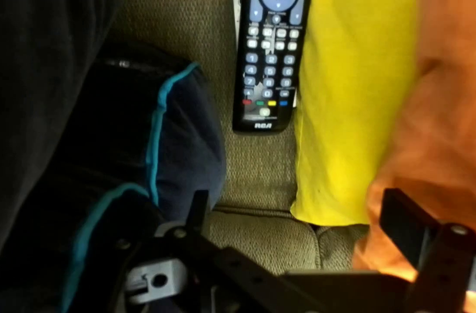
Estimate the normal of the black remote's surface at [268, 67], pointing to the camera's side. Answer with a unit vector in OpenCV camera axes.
[-0.02, 0.50, -0.87]
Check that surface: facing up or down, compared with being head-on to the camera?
down
